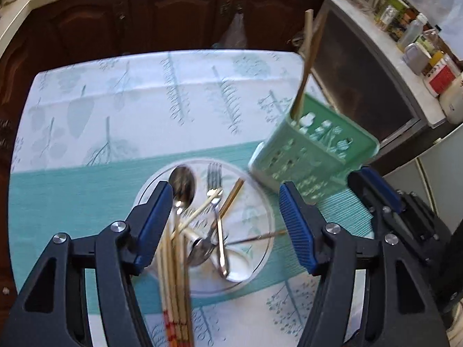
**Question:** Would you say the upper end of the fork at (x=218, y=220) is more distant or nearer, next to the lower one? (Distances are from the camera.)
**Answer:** More distant.

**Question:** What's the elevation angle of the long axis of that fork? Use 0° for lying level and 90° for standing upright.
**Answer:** 8 degrees.

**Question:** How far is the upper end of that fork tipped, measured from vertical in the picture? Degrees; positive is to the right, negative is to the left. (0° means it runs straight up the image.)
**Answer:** -6

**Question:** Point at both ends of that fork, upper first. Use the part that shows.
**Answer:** (x=212, y=162) and (x=225, y=278)

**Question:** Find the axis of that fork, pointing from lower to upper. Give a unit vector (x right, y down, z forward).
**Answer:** [-0.13, -0.89, 0.43]

